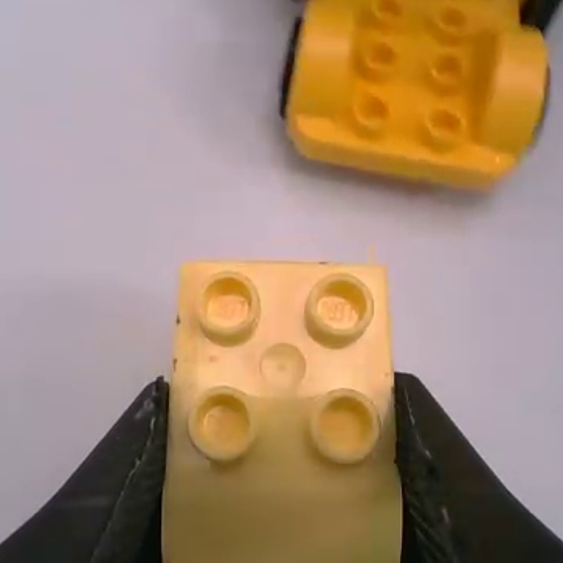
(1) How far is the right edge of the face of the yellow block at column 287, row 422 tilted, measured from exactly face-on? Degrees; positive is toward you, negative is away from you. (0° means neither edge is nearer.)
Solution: -2
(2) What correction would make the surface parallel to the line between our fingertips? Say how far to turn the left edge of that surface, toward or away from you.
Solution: 0°
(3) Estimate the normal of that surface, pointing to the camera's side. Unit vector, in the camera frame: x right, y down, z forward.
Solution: x=0.03, y=-0.28, z=-0.96
